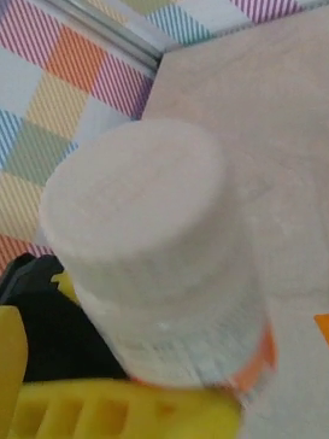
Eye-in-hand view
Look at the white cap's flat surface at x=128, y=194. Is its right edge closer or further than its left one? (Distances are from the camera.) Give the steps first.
Normal (right, down, forward): (-0.24, -0.64, -0.73)
Result: closer
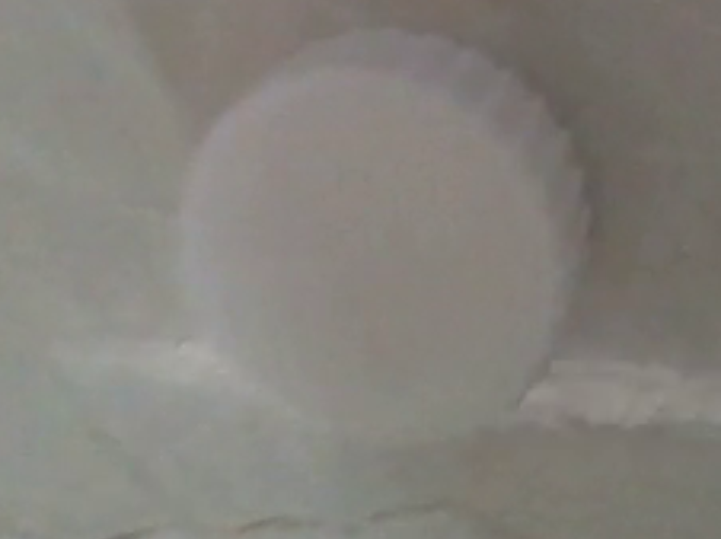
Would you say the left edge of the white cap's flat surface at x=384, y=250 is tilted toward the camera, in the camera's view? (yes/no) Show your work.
Normal (right, down, forward): (-0.31, 0.37, -0.88)
Result: no
